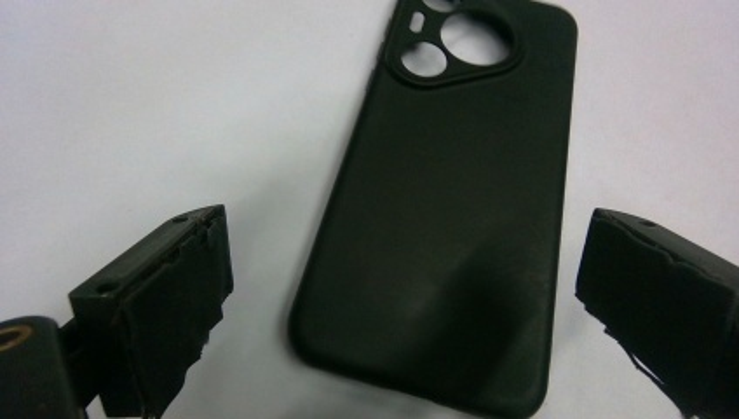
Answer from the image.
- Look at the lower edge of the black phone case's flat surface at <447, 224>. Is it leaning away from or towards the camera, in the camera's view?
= towards
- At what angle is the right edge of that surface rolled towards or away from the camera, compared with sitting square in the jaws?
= 4 deg away
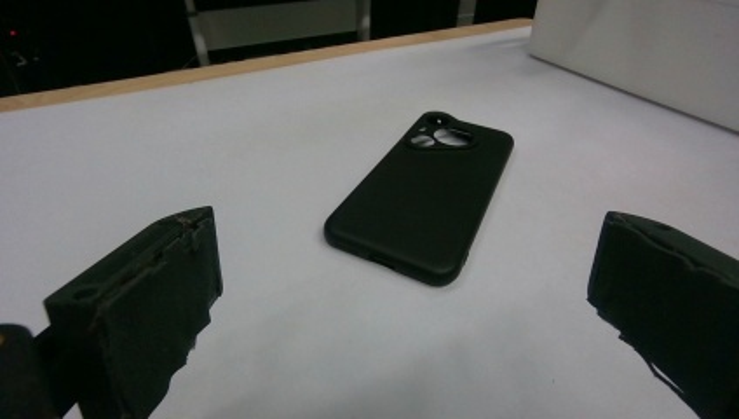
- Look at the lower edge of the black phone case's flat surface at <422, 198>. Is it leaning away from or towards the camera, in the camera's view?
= towards
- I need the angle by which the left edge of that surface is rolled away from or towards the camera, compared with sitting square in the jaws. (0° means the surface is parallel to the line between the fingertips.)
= 2 deg towards
